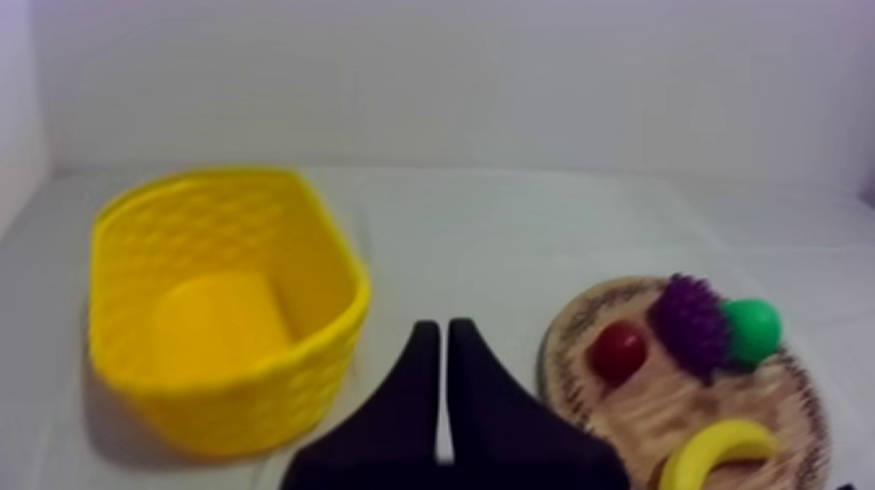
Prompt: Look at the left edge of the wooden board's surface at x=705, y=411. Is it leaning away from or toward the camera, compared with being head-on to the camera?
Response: Toward

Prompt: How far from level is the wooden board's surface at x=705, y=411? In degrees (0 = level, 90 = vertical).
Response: 4°

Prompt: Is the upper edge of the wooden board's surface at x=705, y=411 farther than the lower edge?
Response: Yes

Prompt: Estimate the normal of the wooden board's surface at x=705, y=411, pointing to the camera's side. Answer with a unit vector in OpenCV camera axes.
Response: (0.09, -0.85, -0.52)

